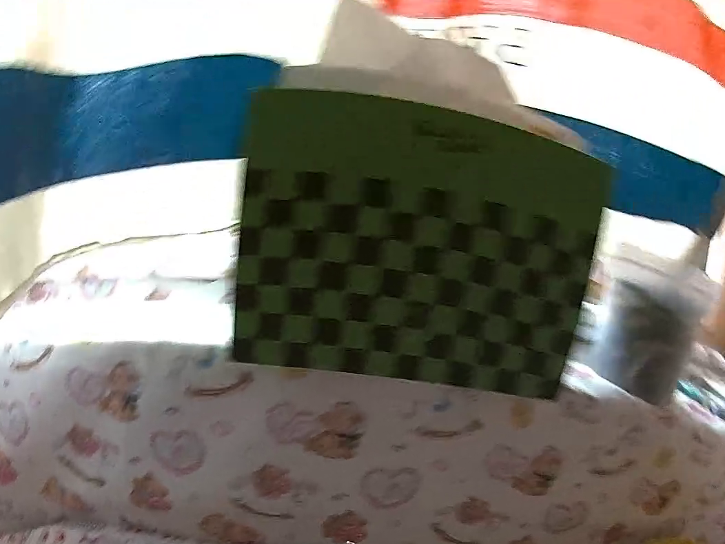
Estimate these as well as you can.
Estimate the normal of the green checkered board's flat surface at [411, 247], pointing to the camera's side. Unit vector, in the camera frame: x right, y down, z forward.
(0.04, 0.16, -0.99)
